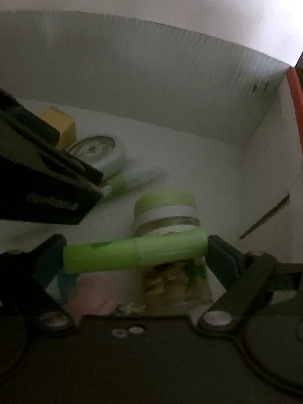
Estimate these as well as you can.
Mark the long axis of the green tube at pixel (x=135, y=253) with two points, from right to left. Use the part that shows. (x=207, y=242) and (x=63, y=260)
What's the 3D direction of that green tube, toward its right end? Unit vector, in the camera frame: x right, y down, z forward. [0.98, -0.12, 0.14]
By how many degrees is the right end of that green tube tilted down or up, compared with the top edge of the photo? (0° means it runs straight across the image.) up by 7°
